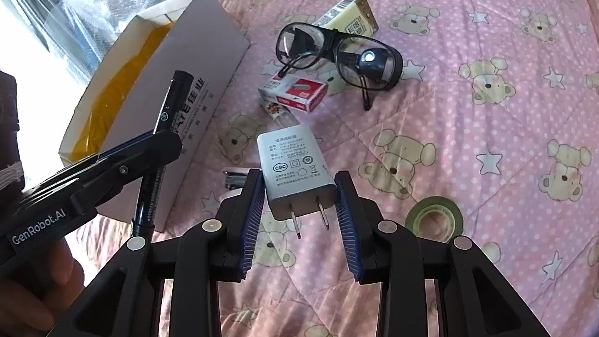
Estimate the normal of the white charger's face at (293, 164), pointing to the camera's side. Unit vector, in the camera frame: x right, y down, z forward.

(-0.13, -0.62, -0.77)

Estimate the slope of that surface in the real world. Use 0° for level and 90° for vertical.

24 deg

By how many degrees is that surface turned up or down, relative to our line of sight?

40 deg up

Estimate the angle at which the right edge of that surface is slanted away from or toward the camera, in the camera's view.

10 deg toward

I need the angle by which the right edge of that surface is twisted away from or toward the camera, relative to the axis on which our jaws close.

8 deg toward

